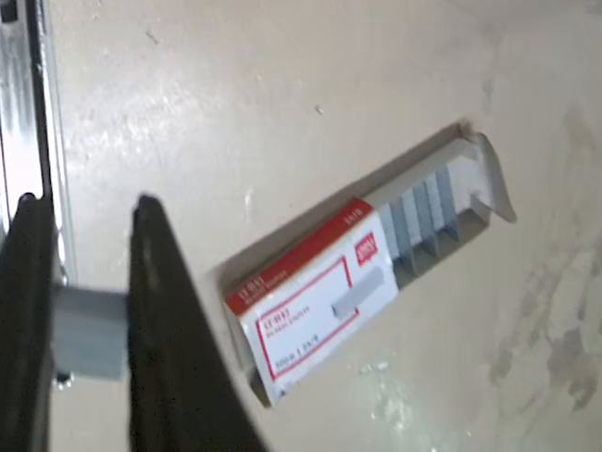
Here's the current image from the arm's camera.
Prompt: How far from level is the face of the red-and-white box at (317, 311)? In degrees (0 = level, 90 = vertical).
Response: 2 degrees.

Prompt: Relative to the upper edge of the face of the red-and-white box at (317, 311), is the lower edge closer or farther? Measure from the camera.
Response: Farther.

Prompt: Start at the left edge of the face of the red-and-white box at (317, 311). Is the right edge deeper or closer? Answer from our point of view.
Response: Deeper.

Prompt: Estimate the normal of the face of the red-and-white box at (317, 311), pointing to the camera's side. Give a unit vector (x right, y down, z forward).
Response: (0.61, 0.47, -0.64)

